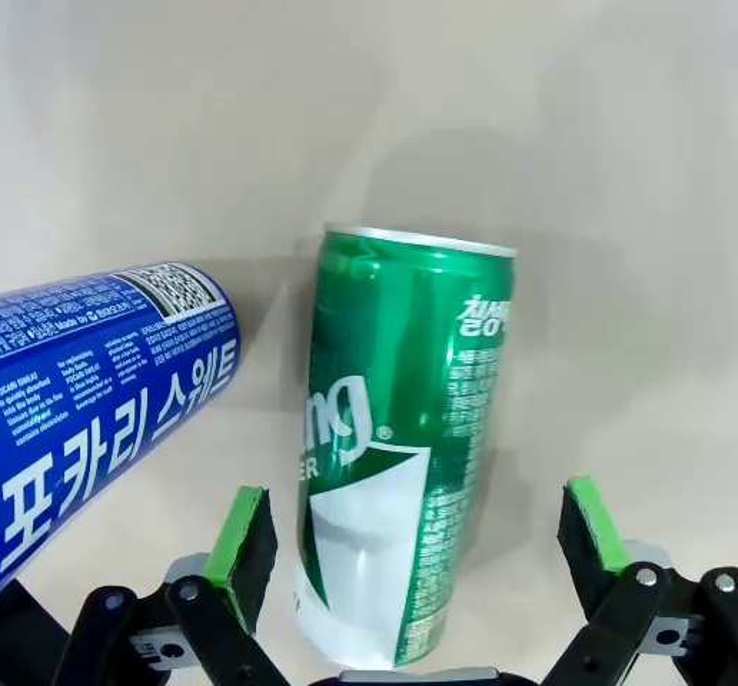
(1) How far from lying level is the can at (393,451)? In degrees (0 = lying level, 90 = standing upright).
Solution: 0 degrees
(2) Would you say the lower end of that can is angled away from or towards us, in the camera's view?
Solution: away
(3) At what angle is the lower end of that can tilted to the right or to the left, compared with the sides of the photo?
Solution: 7 degrees left
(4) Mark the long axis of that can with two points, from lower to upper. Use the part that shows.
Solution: (365,669) and (422,234)
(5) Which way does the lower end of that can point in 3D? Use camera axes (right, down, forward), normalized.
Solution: (-0.11, 0.97, 0.22)
